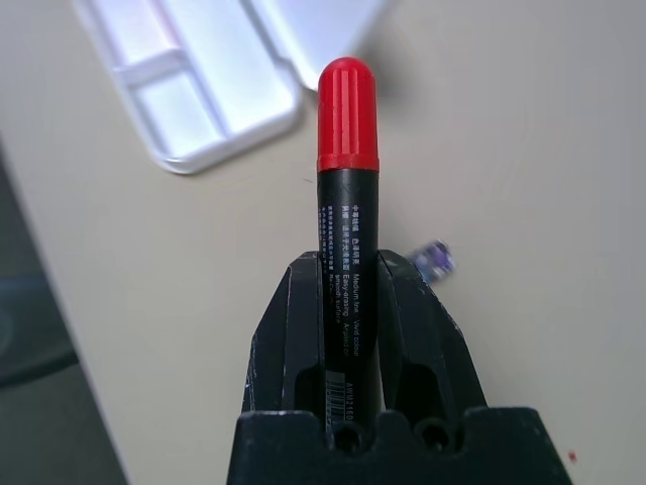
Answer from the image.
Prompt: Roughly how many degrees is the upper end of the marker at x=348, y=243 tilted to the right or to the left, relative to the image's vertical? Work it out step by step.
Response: Ends: upper x=344, y=57; lower x=350, y=429
Result: 1° left

